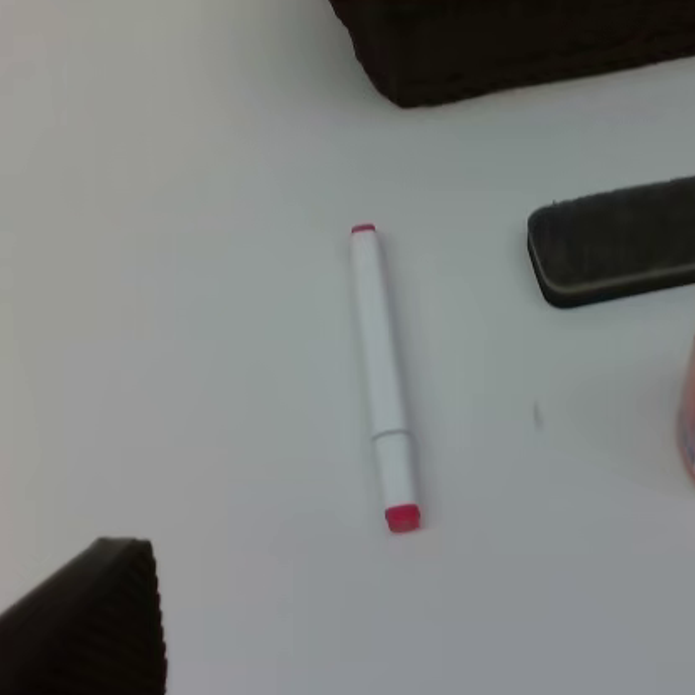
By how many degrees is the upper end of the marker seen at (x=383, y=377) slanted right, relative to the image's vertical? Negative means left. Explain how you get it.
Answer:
Ends: upper (x=362, y=224); lower (x=404, y=532)
Result: -8
